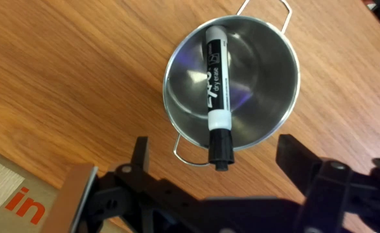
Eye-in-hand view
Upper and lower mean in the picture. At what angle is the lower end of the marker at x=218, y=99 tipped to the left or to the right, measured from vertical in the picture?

2 deg right

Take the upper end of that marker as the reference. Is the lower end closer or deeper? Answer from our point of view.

Closer

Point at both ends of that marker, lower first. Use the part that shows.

x=221, y=170 and x=215, y=25

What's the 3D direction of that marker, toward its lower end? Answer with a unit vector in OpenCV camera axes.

[0.00, 0.94, -0.34]

